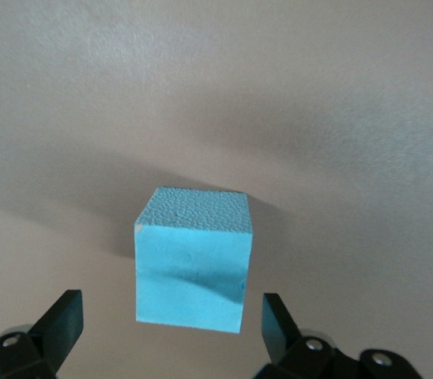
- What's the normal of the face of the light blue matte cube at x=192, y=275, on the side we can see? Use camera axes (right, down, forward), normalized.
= (0.00, 0.30, -0.96)
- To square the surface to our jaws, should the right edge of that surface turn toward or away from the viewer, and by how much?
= turn it 5° away from the viewer
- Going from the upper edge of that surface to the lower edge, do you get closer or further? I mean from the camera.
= further
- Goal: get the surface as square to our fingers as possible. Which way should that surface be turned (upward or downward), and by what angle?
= turn it 13° up
